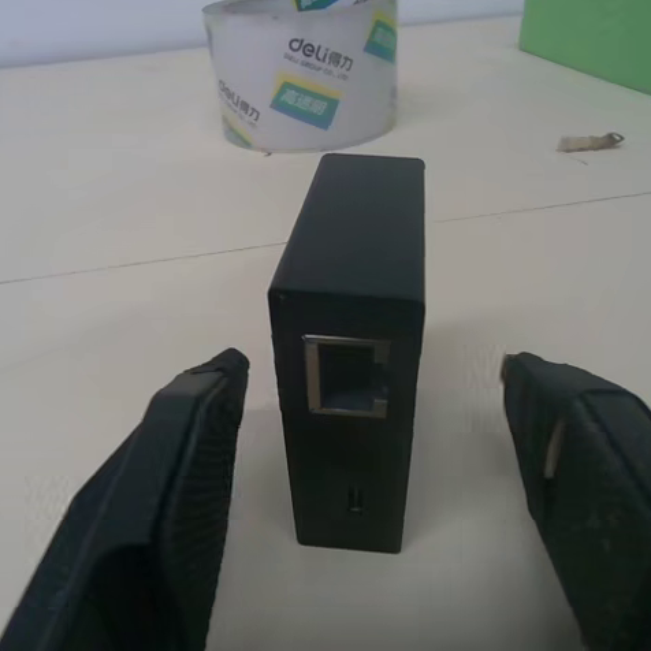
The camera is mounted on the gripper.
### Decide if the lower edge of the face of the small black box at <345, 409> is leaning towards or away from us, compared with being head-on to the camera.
Away from us

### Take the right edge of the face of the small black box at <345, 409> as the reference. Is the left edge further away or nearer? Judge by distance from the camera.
Further away

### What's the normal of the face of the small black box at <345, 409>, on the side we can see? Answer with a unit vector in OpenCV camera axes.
(-0.14, 0.50, -0.85)

